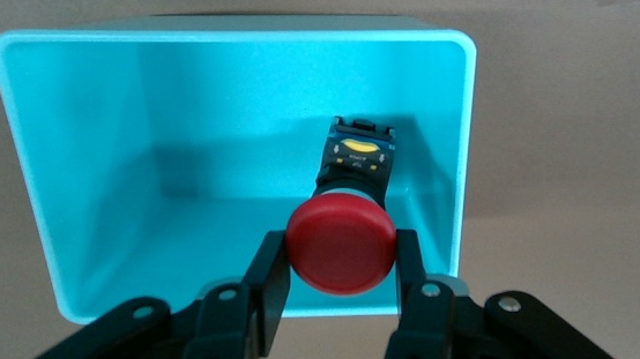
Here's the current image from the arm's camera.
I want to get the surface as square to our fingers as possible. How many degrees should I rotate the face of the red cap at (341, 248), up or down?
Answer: Turn it 7 degrees up
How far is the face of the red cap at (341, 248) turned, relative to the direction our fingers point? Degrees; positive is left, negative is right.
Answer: 2
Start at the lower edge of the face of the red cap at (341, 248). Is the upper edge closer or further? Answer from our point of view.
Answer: Closer
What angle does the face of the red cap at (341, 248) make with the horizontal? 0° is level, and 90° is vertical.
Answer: 8 degrees
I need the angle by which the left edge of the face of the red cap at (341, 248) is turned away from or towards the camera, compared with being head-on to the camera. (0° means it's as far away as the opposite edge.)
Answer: 6 degrees away from the camera
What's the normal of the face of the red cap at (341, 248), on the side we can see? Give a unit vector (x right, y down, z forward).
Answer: x=-0.14, y=0.40, z=-0.91
